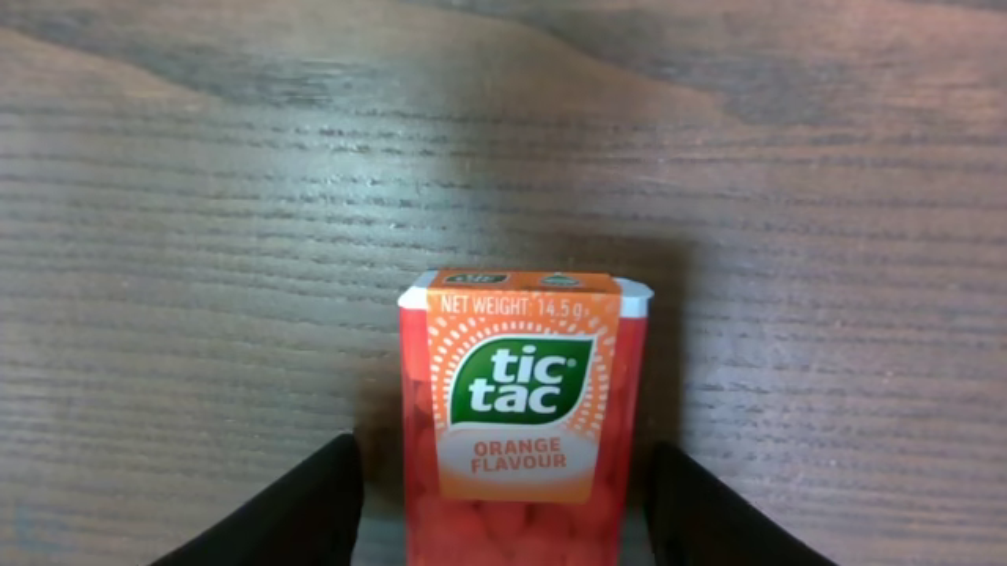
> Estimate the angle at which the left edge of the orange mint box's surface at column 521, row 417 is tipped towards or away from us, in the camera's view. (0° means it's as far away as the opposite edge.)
2 degrees towards us
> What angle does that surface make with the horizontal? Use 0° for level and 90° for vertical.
3 degrees
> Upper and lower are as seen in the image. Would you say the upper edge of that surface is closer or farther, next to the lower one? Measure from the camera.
closer
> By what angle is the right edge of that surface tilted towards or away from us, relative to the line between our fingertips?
3 degrees away from us
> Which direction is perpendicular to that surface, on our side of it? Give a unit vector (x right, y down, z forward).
(0.00, 0.24, -0.97)
